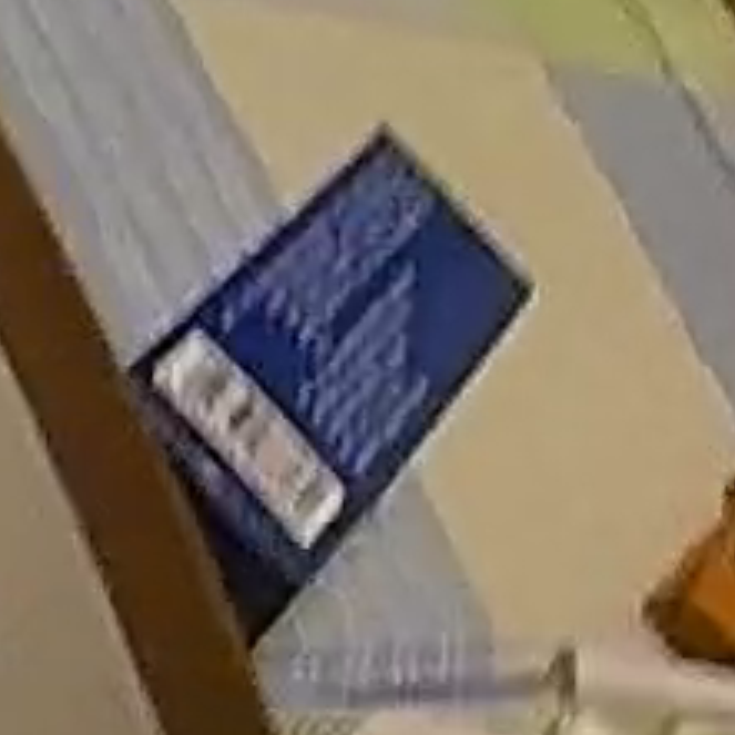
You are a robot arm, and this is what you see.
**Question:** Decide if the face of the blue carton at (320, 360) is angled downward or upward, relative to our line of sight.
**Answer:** up

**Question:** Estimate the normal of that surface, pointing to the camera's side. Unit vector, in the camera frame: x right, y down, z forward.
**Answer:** [0.61, -0.62, -0.50]

